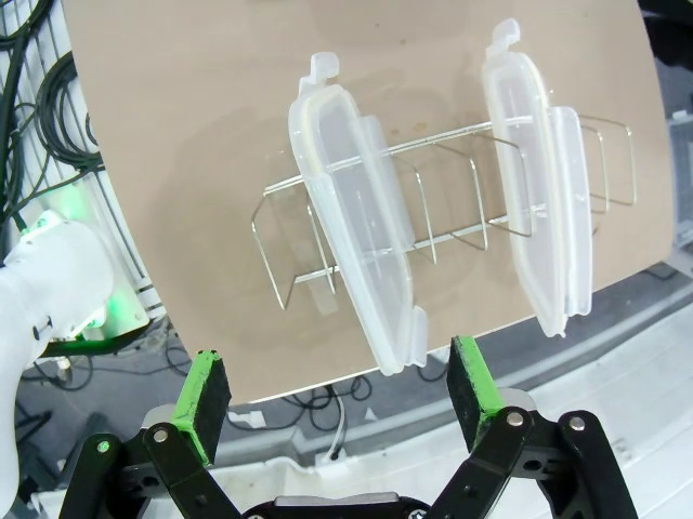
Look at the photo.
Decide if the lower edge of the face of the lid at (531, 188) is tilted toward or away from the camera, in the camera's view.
away
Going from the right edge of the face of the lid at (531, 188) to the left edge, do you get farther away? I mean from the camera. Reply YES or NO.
YES
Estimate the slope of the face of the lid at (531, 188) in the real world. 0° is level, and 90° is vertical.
74 degrees
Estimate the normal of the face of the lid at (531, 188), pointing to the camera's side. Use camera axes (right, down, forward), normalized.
[-0.94, 0.18, 0.28]
